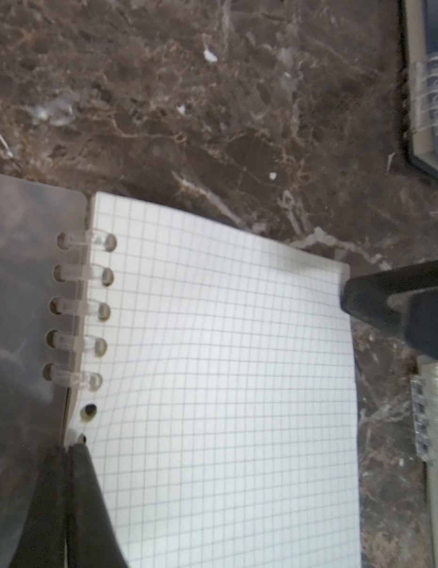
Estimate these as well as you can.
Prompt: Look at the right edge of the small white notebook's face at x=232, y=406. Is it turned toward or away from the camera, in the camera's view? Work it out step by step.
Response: Normal (right, down, forward): [0.73, -0.07, -0.68]
Result: Away.

